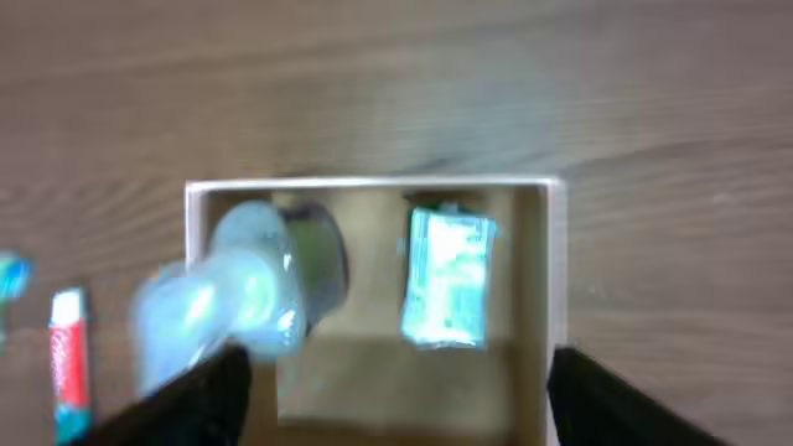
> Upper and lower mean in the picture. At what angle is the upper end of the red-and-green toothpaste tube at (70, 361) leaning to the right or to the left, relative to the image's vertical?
3° to the left.
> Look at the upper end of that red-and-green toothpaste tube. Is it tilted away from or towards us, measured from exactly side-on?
Towards us.
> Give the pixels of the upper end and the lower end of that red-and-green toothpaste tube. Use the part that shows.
(66, 289) and (73, 439)
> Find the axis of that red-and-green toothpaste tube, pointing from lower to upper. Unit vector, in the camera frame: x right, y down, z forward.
[0.04, -0.99, -0.12]
